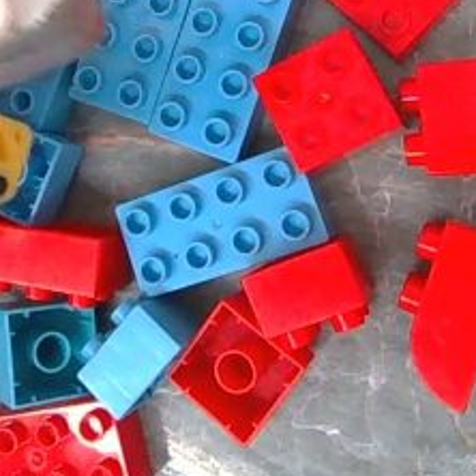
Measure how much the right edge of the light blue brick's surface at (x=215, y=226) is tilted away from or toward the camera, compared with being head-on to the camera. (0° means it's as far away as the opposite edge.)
Toward by 16°
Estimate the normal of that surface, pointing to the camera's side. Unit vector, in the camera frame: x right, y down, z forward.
x=-0.25, y=0.06, z=-0.97
